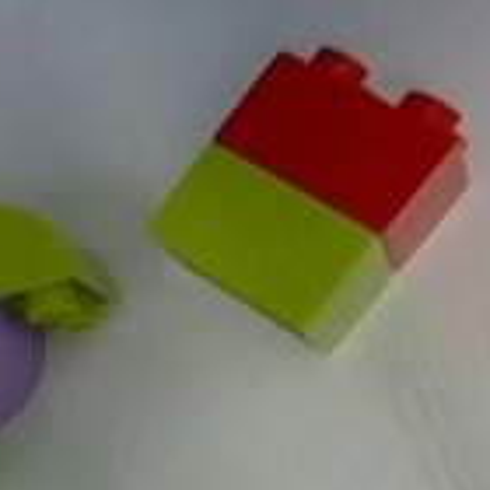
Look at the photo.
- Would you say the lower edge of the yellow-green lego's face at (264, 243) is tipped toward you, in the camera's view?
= yes
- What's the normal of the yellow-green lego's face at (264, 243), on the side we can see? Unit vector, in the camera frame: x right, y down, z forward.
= (-0.14, -0.17, -0.97)
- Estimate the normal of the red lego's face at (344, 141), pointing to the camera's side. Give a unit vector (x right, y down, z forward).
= (-0.11, -0.22, -0.97)
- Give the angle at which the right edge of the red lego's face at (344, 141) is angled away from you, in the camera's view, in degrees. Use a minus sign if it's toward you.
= -4
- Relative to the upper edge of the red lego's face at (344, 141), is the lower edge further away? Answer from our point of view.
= no
